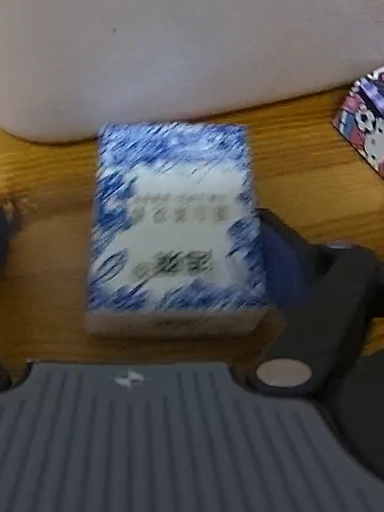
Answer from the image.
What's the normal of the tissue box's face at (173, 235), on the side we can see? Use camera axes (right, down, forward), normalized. (0.09, -0.37, -0.92)
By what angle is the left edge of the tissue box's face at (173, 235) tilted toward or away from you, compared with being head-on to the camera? Toward me by 4 degrees
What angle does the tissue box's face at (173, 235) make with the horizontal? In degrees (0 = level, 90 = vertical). 3 degrees
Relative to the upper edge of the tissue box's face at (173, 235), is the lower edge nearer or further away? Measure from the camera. Nearer
